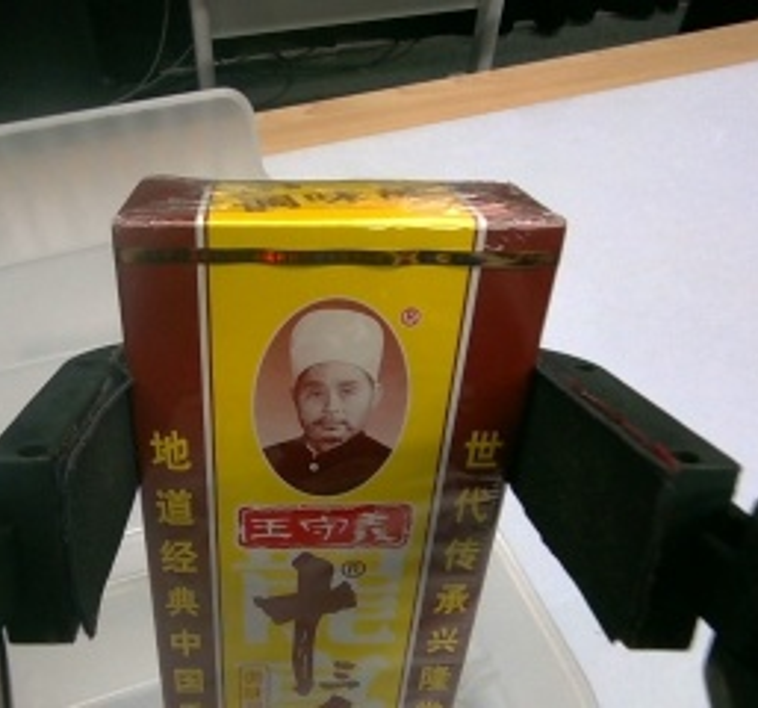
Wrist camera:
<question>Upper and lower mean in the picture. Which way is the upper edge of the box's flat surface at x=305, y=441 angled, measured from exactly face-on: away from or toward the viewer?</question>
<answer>Toward.</answer>
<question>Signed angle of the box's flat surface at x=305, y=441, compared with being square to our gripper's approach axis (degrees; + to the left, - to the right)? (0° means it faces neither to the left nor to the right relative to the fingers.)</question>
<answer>-1</answer>
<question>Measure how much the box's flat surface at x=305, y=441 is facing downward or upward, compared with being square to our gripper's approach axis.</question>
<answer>4° down.</answer>
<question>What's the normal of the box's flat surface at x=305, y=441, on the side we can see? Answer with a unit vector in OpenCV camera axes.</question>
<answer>[0.18, 0.38, -0.91]</answer>
